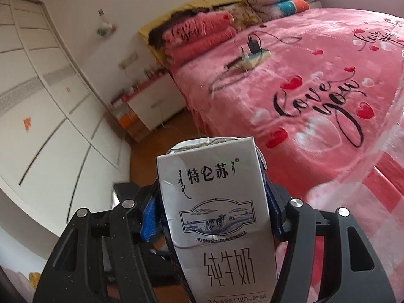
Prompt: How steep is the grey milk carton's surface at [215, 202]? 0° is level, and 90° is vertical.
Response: 38°.

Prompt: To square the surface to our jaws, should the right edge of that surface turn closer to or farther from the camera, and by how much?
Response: Turn it farther from the camera by 5°.

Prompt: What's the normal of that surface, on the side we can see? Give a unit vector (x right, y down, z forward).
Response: x=-0.16, y=-0.20, z=-0.97

